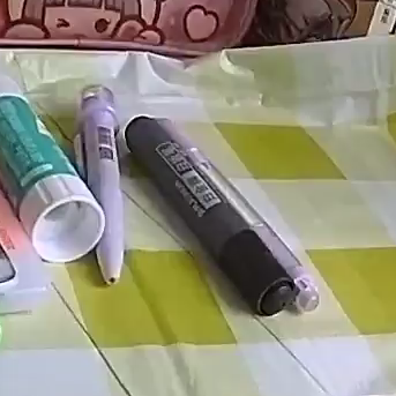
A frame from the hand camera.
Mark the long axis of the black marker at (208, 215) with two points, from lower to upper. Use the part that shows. (281, 314) and (130, 120)
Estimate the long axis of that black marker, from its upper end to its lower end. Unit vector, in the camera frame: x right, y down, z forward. (0.47, 0.56, -0.68)
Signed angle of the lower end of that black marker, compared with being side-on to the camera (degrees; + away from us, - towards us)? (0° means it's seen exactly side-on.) -43
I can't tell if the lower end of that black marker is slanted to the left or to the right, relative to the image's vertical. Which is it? to the right
